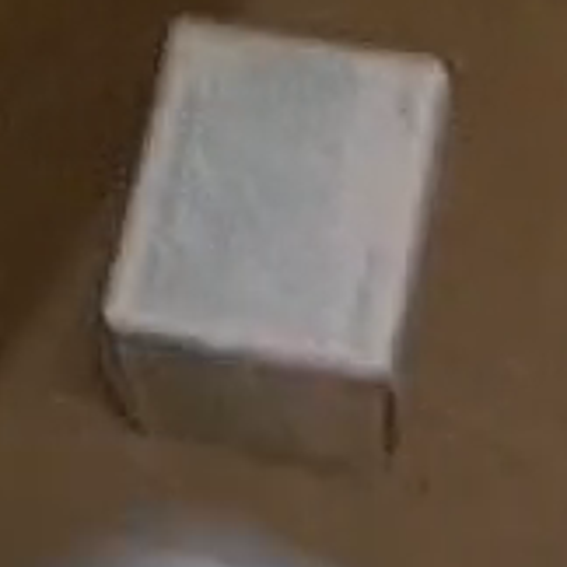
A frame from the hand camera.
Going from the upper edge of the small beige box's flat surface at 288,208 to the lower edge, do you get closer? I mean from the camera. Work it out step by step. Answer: Normal (right, down, forward): (-0.01, -0.34, -0.94)
Result: yes
